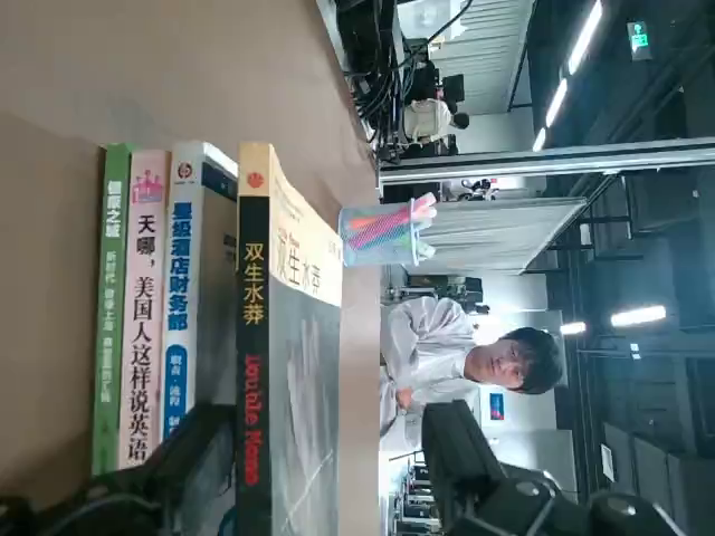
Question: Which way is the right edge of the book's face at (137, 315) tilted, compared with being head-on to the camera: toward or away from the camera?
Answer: toward

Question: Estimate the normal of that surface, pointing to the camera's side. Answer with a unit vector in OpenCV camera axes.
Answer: (-0.18, -0.12, -0.98)

